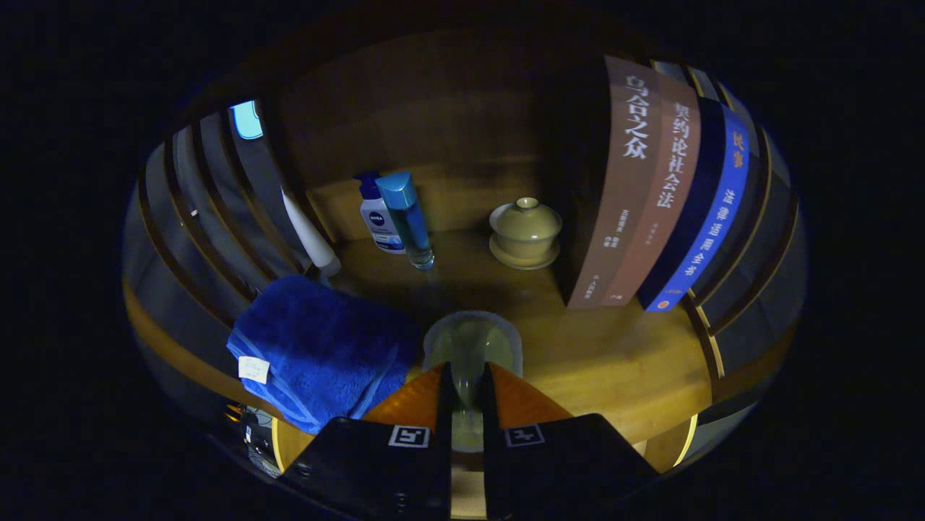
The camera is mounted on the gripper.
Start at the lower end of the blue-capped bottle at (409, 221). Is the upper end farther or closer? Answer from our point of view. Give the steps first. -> Ends: upper (391, 174); lower (428, 269)
Axis, lower to upper (right, down, forward): (-0.12, -0.66, -0.74)
Result: Closer
